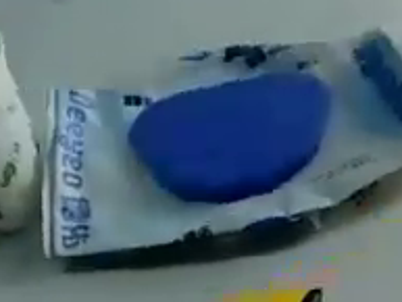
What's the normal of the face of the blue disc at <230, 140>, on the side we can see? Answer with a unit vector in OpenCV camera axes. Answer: [-0.20, -0.65, -0.74]
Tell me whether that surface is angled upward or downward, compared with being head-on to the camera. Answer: upward
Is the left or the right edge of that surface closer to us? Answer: the right edge
